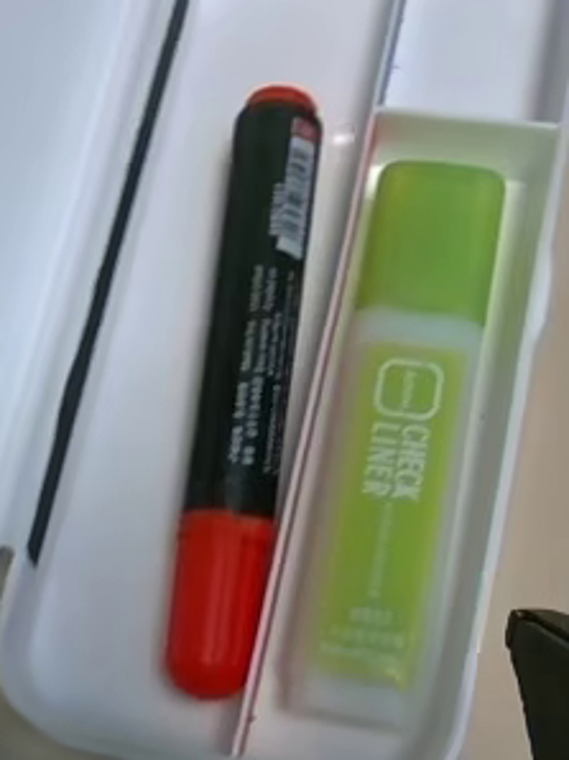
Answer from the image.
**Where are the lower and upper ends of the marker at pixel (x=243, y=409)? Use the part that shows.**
(x=204, y=698) and (x=285, y=85)

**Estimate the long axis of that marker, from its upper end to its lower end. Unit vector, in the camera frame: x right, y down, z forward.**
[-0.10, 0.89, -0.44]

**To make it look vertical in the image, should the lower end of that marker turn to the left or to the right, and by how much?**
Turn it 8 degrees right.

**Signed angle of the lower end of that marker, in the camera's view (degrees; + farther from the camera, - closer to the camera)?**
-26

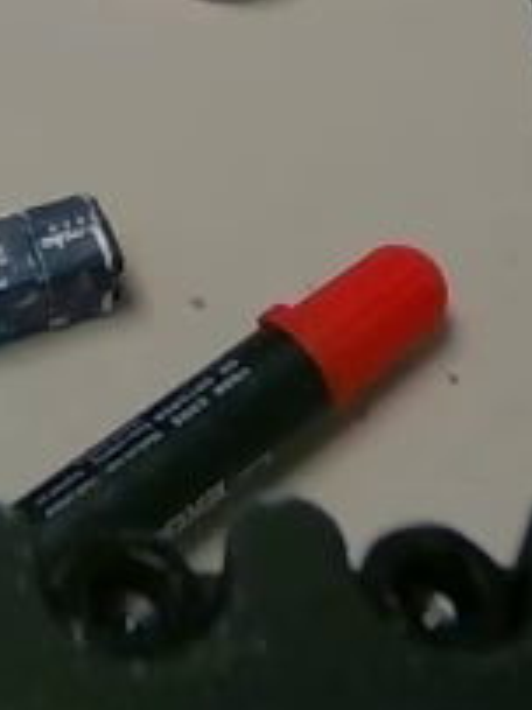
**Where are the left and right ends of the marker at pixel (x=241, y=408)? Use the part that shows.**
(x=40, y=551) and (x=438, y=267)

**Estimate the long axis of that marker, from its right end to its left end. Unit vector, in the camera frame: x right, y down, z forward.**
[-0.74, 0.51, -0.43]

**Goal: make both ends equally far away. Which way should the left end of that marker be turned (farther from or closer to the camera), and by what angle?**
Turn it 24 degrees farther from the camera.

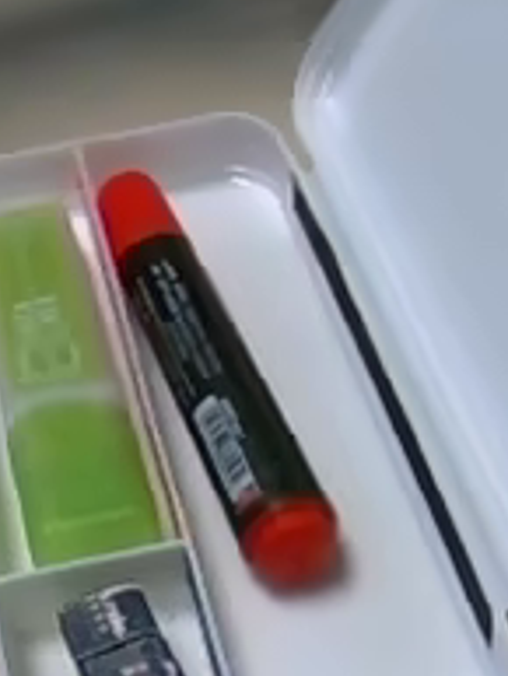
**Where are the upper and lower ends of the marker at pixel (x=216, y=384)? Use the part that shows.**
(x=115, y=176) and (x=312, y=585)

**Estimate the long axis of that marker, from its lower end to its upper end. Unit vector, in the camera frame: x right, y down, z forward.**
[-0.32, -0.60, 0.74]

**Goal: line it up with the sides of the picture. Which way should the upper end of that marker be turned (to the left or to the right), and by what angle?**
Turn it 26 degrees right.

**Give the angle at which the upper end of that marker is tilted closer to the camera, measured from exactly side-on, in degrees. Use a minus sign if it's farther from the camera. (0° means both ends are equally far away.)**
-48

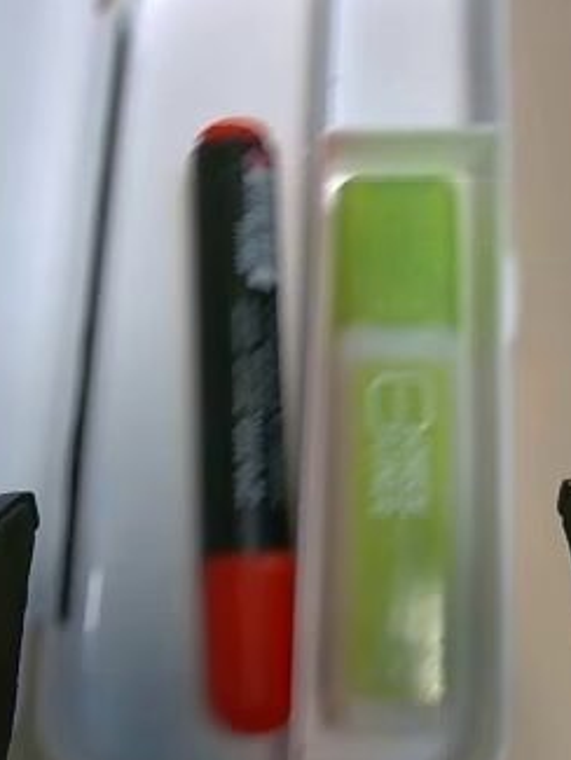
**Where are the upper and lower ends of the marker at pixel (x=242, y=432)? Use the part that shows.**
(x=226, y=120) and (x=257, y=733)

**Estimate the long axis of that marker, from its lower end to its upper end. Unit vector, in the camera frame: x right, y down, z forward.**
[-0.06, -0.94, 0.33]

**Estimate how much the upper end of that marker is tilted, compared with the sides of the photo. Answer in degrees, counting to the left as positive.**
3

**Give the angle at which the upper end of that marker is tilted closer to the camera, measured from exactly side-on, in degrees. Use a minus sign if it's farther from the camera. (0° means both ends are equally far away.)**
-18

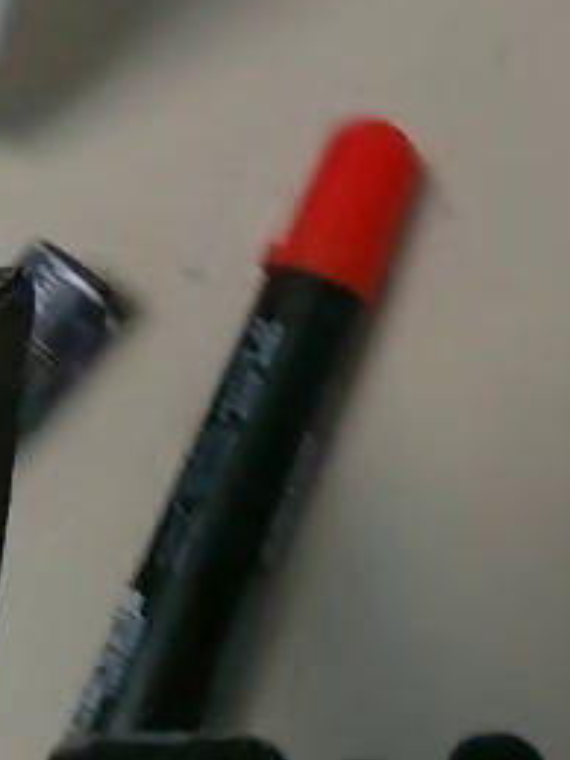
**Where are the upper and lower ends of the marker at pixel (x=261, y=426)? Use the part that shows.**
(x=391, y=125) and (x=120, y=752)

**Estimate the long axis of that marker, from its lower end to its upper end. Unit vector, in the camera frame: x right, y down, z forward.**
[0.38, -0.88, 0.28]

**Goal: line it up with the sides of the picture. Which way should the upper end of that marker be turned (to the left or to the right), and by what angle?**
Turn it 23 degrees left.

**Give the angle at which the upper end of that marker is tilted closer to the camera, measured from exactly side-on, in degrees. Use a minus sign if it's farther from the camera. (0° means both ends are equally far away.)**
-15

